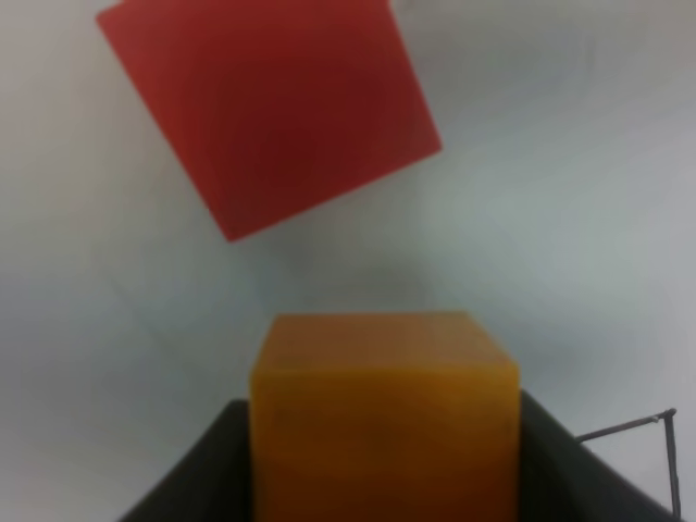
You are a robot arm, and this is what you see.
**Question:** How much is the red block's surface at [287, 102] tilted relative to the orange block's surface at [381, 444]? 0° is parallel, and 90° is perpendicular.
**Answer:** 20 deg

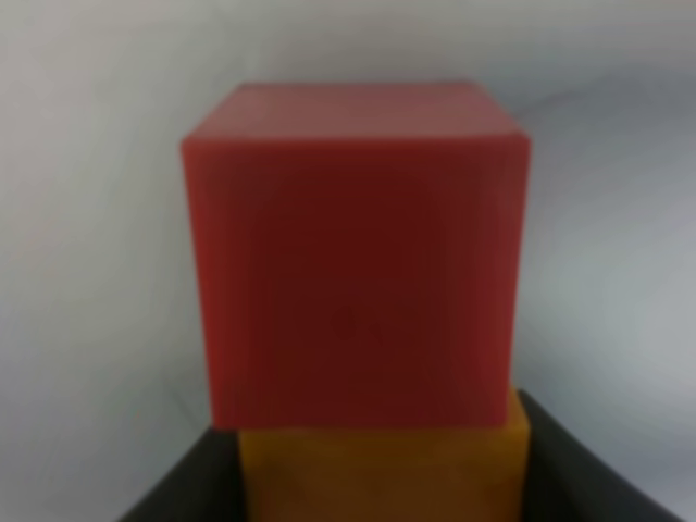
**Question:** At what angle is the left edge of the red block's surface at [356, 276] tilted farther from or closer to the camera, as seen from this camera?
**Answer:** closer to the camera by 2 deg

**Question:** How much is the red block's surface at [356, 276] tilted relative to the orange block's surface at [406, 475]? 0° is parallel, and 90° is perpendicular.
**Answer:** 2 deg

